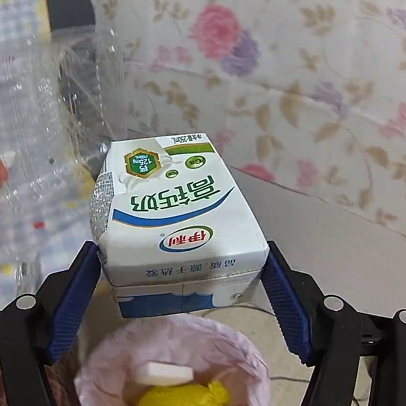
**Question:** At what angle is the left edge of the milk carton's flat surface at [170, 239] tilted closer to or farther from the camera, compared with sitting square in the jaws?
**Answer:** 5 degrees farther

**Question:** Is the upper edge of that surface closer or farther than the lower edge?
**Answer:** Farther

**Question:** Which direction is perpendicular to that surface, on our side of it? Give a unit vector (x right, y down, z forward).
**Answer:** [-0.04, -0.81, -0.59]

